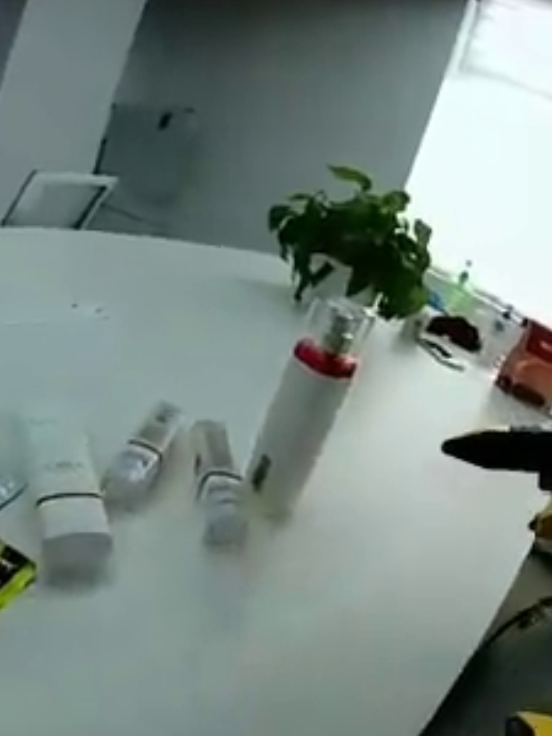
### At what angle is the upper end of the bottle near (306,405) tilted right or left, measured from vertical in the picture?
Right by 23 degrees.

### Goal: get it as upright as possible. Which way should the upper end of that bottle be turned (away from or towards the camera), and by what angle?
Turn it towards the camera by 3 degrees.

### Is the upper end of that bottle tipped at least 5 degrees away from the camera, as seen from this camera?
Nope.

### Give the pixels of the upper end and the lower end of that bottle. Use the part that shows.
(349,300) and (260,509)

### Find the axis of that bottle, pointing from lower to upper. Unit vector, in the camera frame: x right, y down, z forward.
x=0.35, y=-0.90, z=-0.26

